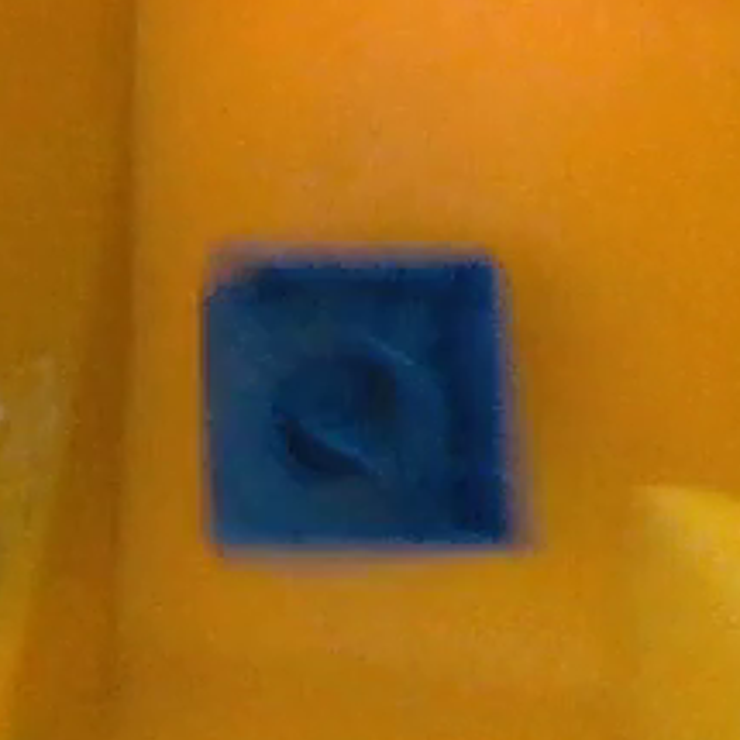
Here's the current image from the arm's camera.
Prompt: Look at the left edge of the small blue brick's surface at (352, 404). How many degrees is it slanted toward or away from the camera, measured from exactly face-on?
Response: 8 degrees away

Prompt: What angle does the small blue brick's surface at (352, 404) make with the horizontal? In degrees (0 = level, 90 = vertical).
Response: 5 degrees

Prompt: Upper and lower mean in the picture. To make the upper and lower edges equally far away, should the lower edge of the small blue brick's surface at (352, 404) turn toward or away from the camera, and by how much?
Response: Turn it 9 degrees toward the camera

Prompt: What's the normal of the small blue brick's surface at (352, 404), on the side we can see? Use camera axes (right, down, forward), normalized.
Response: x=-0.12, y=0.13, z=-0.98

